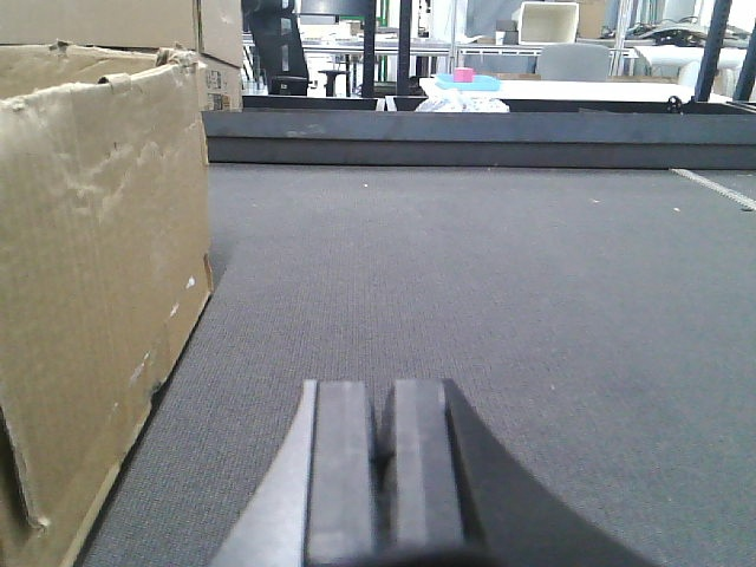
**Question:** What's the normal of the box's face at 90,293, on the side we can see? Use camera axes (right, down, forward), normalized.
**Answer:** [1.00, 0.03, 0.05]

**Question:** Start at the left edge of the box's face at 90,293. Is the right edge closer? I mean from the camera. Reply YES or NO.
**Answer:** NO

